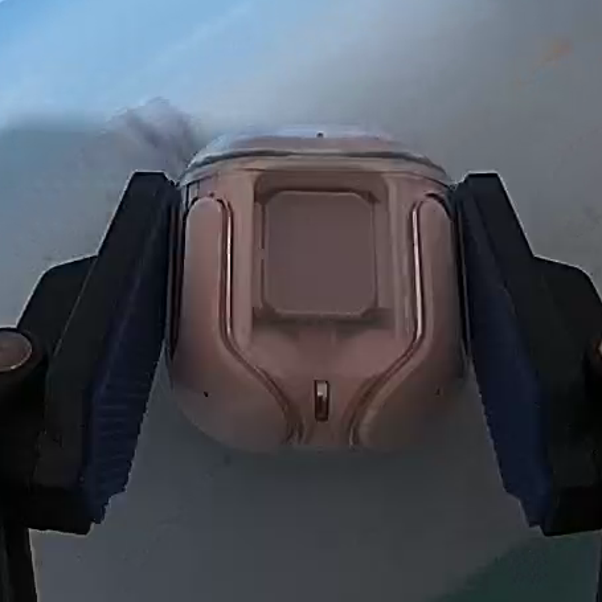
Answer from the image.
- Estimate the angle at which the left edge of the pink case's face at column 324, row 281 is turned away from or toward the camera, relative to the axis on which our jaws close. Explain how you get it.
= Normal (right, down, forward): x=0.05, y=-0.22, z=-0.98
Line between the fingertips: x=1.00, y=0.00, z=0.00
Result: 3° toward the camera
